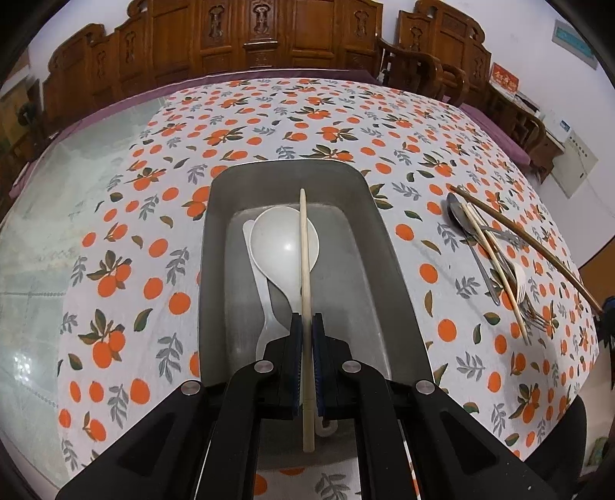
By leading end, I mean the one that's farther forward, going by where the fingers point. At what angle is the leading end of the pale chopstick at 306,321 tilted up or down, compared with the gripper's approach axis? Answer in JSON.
{"direction": "up", "degrees": 43}
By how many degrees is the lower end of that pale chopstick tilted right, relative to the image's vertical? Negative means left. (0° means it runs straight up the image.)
2
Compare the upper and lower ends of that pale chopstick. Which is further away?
upper
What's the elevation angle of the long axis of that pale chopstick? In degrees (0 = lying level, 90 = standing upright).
2°
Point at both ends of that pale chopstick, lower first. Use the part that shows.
310,452 and 302,188
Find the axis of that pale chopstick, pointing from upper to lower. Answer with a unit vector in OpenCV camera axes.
x=0.03, y=0.83, z=-0.56
